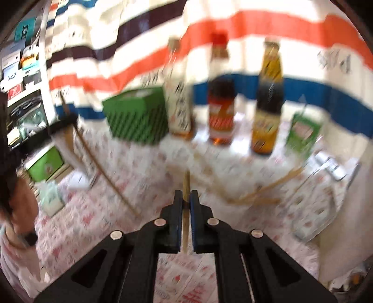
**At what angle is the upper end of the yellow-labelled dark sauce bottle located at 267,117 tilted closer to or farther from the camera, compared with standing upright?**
1° farther.

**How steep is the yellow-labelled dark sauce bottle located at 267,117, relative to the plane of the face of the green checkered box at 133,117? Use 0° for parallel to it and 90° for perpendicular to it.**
5°.

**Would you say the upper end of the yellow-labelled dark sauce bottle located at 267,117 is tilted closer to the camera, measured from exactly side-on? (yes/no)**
Yes.

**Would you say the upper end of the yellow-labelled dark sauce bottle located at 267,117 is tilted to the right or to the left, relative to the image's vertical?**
Right.

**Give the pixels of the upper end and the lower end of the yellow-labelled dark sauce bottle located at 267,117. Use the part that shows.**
270,80 and 260,154

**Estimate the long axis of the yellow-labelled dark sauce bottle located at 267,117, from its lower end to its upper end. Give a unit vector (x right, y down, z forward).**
(-0.07, -0.85, -0.52)

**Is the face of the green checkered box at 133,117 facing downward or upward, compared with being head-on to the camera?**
Down.

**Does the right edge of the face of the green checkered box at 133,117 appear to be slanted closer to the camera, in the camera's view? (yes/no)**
Yes.

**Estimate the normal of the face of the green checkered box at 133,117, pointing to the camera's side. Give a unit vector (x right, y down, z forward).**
(-0.40, 0.57, -0.72)

